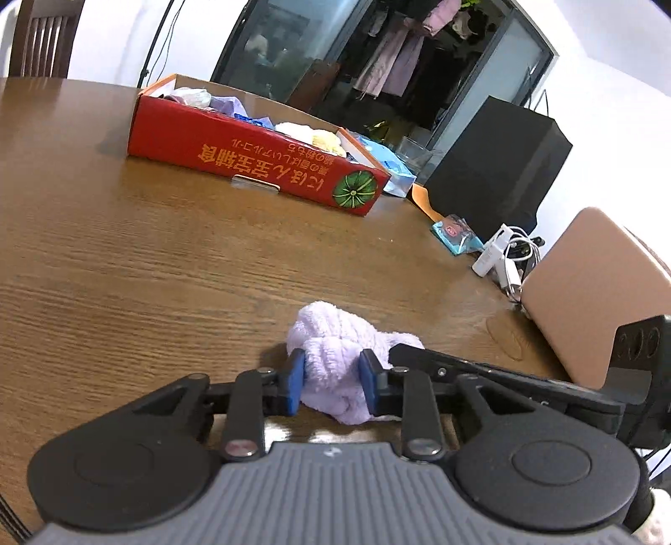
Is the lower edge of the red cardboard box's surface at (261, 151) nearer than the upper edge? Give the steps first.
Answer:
Normal (right, down, forward): [0.27, 0.70, -0.66]
Result: no
